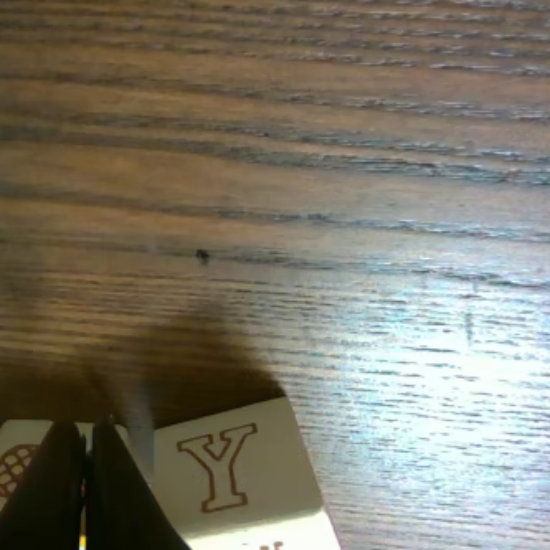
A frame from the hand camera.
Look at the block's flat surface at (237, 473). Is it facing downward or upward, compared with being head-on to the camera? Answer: Upward.
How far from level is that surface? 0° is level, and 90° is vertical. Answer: 84°.
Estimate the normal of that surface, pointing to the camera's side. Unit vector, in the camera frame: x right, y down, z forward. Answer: [-0.16, -0.83, -0.54]
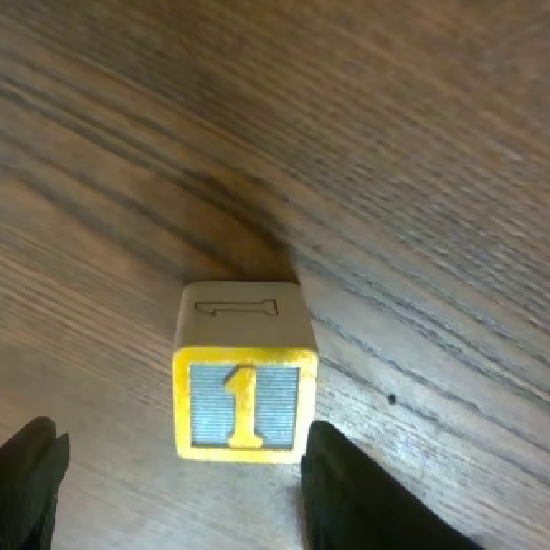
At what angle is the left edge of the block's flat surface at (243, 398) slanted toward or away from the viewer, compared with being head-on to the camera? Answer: 1° toward the viewer.
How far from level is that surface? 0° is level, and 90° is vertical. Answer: 1°.
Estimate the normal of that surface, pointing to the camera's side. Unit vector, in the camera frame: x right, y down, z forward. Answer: [0.08, 0.38, -0.92]
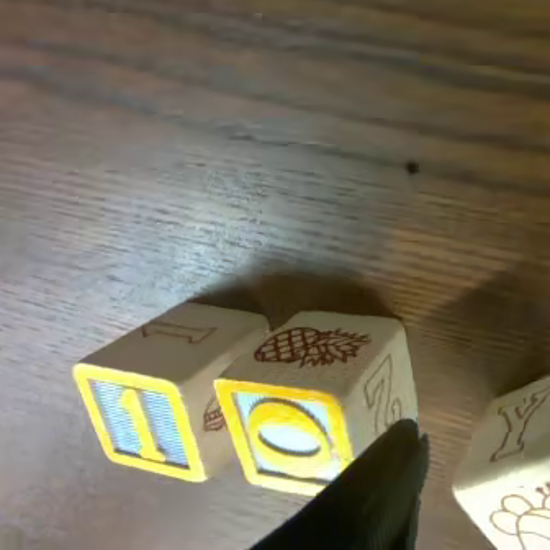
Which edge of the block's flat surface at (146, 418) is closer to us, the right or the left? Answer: The right edge.
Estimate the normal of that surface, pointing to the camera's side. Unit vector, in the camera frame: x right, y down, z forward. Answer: [-0.61, 0.36, -0.71]
